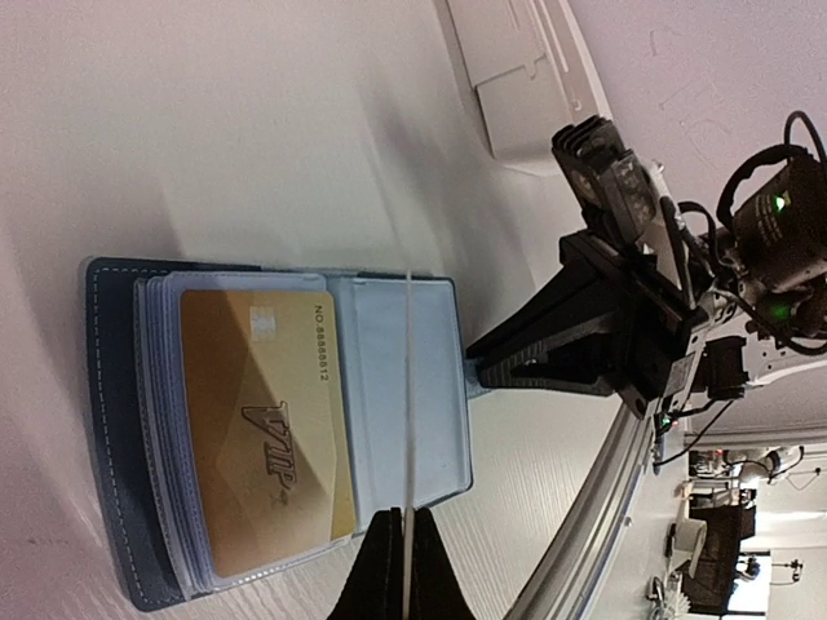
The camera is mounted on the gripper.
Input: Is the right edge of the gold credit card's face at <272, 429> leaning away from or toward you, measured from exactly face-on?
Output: away
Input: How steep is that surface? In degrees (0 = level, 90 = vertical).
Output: 1 degree
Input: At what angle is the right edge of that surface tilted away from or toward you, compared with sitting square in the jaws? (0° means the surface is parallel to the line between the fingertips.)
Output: away by 47 degrees
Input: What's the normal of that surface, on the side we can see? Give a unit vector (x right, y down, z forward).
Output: [0.74, -0.13, -0.66]
